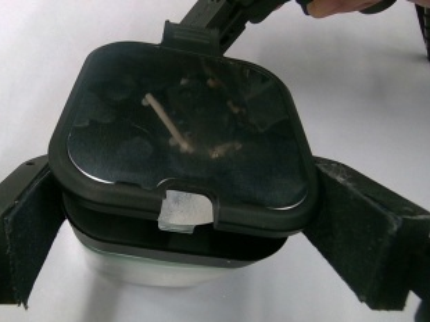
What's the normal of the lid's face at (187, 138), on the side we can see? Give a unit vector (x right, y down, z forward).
[0.28, -0.52, -0.81]
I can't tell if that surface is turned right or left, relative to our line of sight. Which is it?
right
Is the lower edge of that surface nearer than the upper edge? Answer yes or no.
yes
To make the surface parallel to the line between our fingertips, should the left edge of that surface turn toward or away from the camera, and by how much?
turn it 6 degrees away from the camera
